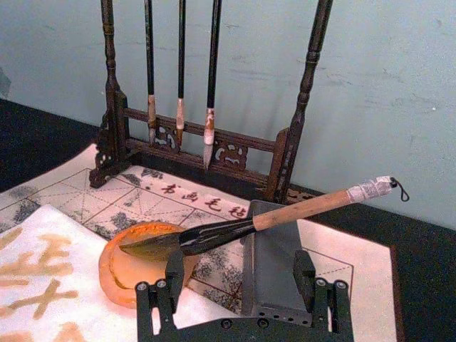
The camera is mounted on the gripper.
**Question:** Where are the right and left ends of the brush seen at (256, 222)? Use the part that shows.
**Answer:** (398, 182) and (122, 259)

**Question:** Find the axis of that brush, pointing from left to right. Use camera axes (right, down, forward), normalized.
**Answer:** [0.86, -0.33, -0.40]

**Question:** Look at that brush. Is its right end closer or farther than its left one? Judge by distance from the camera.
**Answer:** closer

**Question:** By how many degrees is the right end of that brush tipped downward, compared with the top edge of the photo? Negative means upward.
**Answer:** -16

